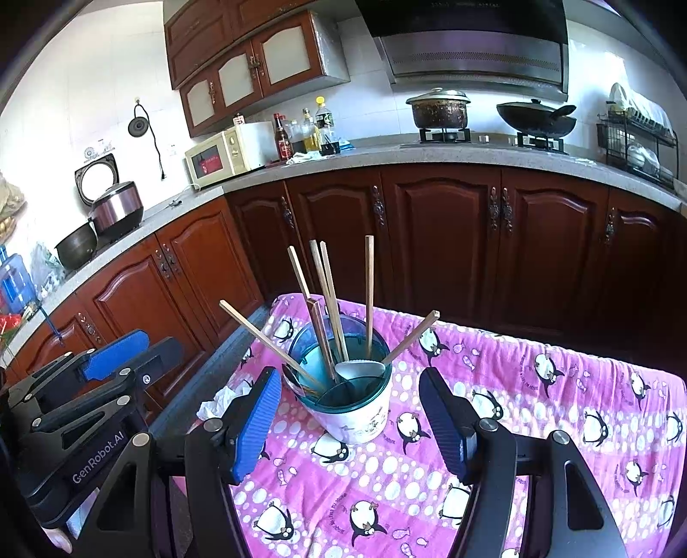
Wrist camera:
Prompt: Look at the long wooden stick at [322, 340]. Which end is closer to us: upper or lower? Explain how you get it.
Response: Ends: upper [311, 297]; lower [334, 383]
Axis, lower to upper (right, down, forward): (-0.13, -0.82, -0.55)
Result: The upper end.

